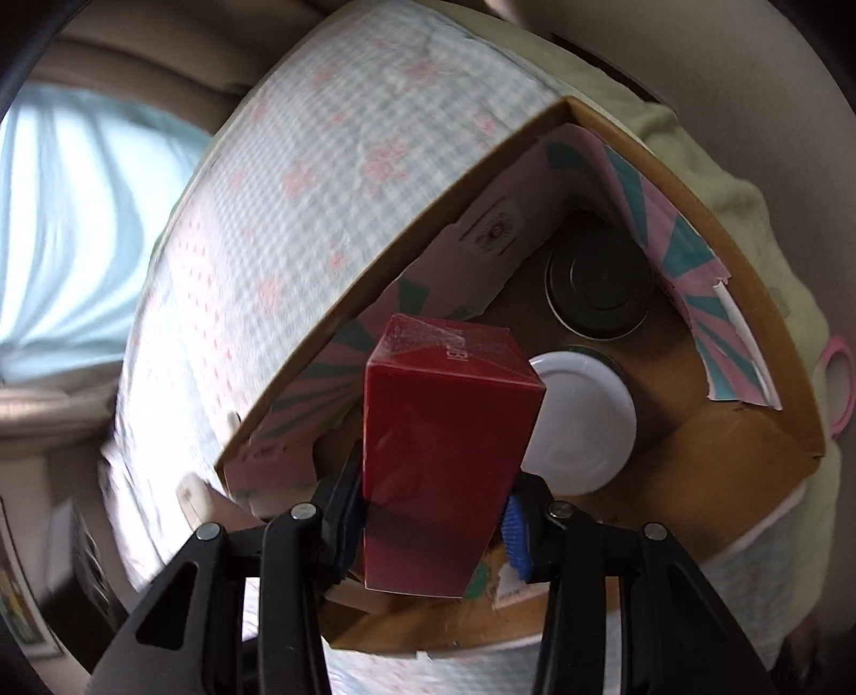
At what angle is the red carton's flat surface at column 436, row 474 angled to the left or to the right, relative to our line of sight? 0°.
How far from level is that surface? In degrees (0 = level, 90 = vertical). 30°.
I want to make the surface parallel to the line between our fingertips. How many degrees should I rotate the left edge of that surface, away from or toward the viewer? Turn it toward the viewer by 1°.
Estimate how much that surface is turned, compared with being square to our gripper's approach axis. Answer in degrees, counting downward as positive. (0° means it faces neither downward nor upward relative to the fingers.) 6
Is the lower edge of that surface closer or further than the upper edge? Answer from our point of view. Further.
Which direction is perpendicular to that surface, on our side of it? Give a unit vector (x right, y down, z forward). (-0.02, 0.31, -0.95)
